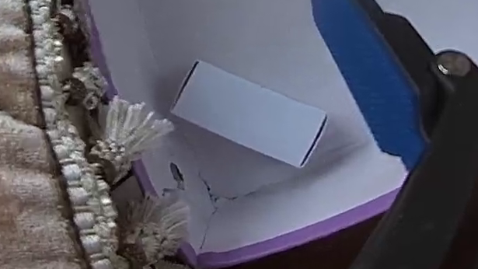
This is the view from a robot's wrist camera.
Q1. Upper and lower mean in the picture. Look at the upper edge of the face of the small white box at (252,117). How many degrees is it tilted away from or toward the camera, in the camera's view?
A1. toward the camera by 4°

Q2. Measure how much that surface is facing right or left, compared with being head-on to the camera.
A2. right by 2°

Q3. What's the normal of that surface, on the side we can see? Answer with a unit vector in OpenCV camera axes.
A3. [0.00, 0.10, -0.99]

